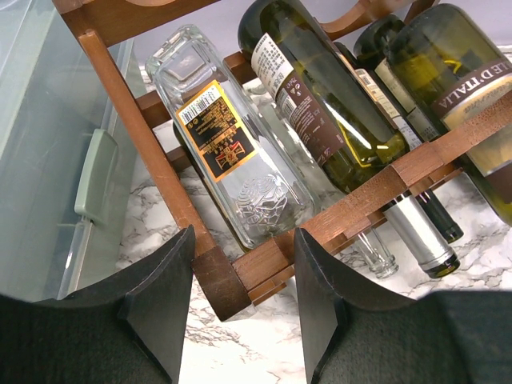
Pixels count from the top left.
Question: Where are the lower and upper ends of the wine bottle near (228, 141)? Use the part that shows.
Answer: (283, 233) and (166, 37)

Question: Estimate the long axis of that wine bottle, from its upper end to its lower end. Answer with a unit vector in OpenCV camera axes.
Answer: [0.50, 0.84, -0.24]

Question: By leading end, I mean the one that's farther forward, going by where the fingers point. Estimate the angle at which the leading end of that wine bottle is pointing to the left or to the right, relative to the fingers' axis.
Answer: to the left by 32°

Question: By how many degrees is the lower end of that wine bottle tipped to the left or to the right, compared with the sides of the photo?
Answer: to the right by 31°

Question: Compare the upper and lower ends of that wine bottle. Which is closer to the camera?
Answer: the lower end

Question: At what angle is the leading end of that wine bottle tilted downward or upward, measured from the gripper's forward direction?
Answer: upward by 25°

